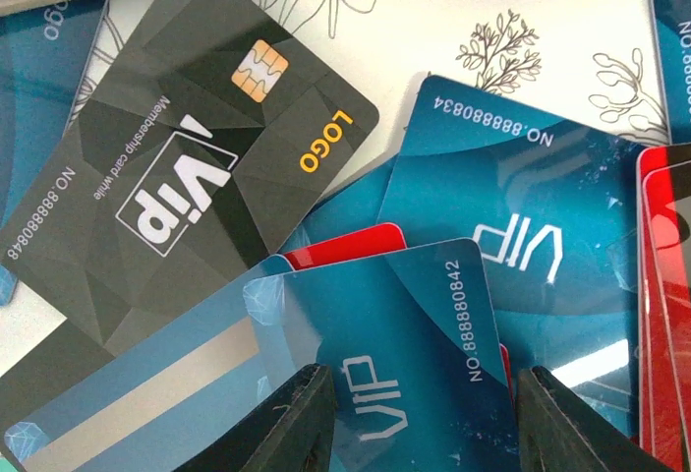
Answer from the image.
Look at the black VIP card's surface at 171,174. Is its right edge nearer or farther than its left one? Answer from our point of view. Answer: Nearer
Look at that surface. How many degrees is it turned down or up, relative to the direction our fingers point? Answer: Up by 22 deg
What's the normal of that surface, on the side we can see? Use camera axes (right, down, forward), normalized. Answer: (-0.21, 0.06, -0.98)
